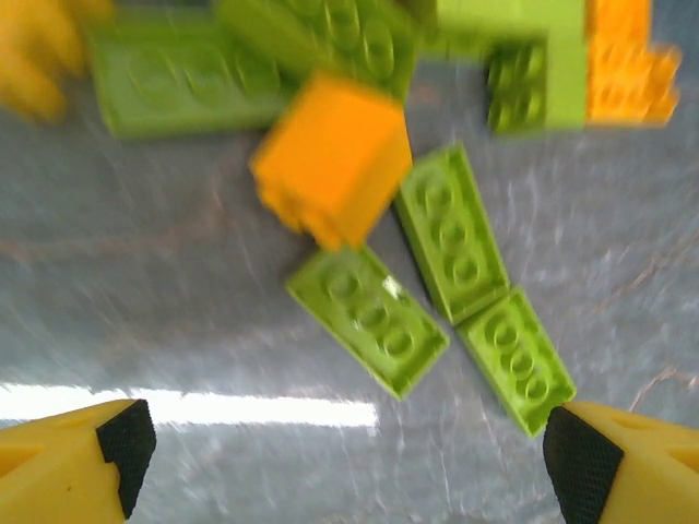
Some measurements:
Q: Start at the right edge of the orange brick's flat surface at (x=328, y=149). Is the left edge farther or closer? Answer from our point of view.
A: farther
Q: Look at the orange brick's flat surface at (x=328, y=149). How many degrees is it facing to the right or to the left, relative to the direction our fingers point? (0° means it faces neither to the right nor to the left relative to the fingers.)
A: 16 degrees left
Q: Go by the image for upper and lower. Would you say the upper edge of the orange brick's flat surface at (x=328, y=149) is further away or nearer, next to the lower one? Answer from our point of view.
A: further away
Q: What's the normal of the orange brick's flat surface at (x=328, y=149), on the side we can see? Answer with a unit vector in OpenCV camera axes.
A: [-0.24, -0.20, -0.95]
